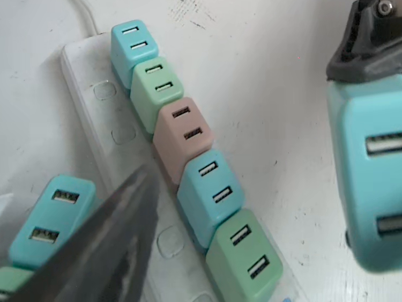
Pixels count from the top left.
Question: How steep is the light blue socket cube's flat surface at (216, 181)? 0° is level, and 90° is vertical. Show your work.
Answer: Normal (right, down, forward): [0.10, -0.50, -0.86]
Up: [0.12, -0.50, -0.86]
Result: 1 degree.

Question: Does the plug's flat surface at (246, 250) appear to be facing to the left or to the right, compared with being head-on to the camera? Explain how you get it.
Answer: Normal (right, down, forward): [0.08, -0.49, -0.87]
Result: To the right.

